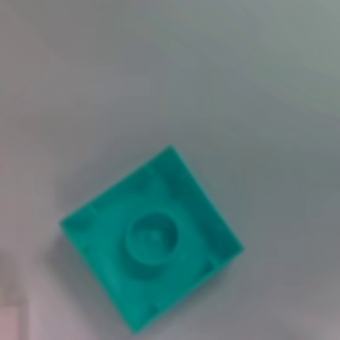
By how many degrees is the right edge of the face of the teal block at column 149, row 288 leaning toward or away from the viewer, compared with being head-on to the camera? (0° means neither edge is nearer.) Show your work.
Normal (right, down, forward): [0.03, -0.11, -0.99]
Result: 1° away
